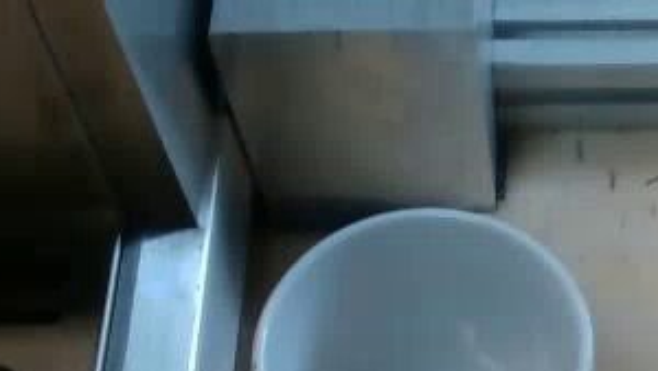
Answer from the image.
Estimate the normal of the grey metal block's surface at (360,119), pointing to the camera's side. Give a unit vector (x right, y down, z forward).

x=-0.09, y=0.75, z=-0.65

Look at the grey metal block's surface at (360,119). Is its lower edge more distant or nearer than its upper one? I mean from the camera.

more distant

